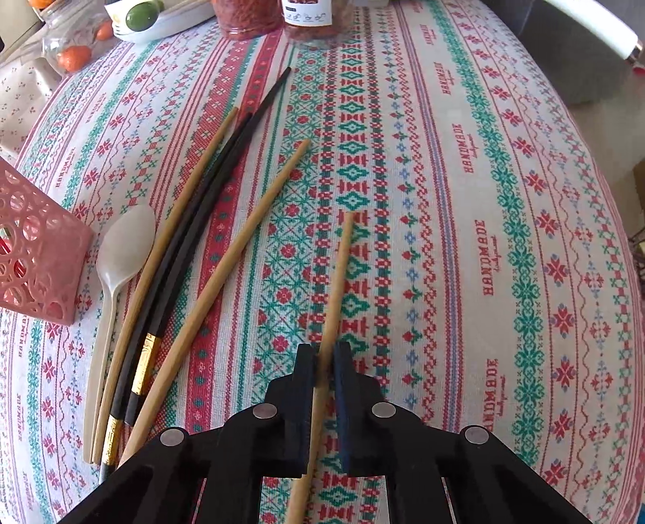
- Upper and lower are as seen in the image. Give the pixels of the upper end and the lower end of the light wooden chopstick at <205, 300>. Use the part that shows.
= <309, 140> and <126, 469>
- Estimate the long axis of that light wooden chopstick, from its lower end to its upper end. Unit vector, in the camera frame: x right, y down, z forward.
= (0.46, -0.84, 0.28)
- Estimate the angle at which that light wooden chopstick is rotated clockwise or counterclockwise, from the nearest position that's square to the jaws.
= 31° clockwise.
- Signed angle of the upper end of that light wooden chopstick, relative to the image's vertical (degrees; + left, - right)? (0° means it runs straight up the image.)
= -29
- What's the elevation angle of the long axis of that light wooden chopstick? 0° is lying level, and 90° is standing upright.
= 1°.
